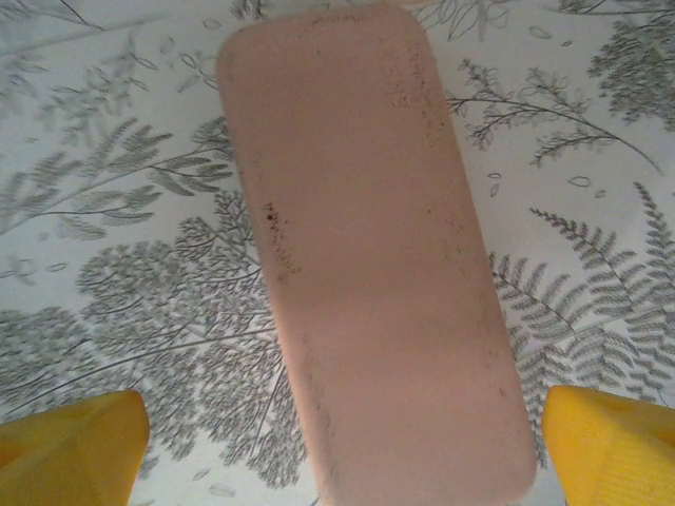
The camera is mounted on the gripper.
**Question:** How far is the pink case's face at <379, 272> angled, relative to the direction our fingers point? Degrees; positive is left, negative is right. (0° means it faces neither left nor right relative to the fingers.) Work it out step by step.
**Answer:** Normal (right, down, forward): (0.06, -0.05, -1.00)
Fingers: (0.00, -0.42, 0.91)
Result: -4

